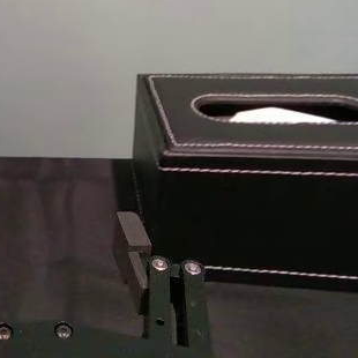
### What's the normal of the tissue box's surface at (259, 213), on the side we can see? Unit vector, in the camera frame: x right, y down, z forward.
x=0.16, y=0.58, z=-0.80

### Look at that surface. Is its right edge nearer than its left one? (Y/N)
N

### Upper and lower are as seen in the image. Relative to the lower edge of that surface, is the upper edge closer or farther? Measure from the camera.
closer

